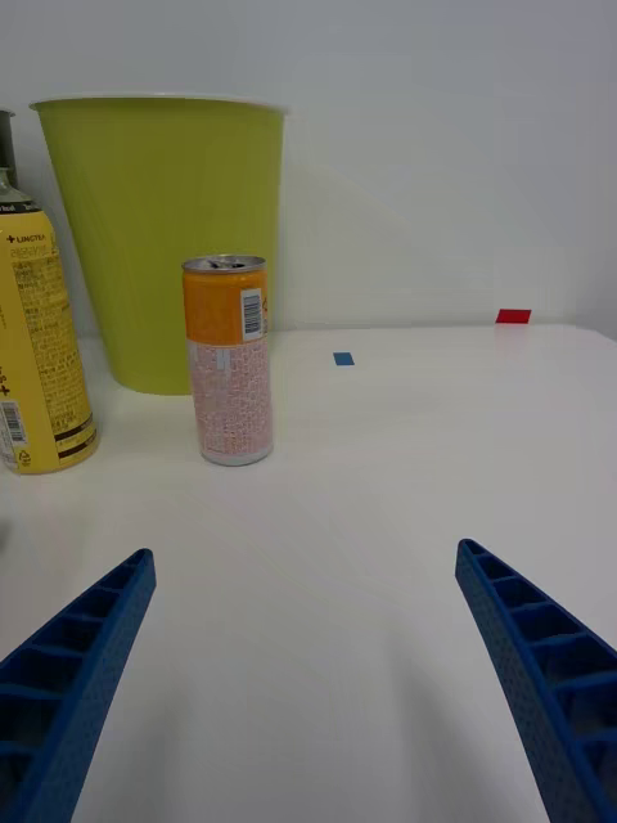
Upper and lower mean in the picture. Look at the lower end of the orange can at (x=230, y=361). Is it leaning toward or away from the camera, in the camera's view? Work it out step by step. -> Ends: lower (x=238, y=464); upper (x=222, y=255)
Axis, upper to lower (right, down, forward): [0.00, 0.89, 0.46]
Result: away
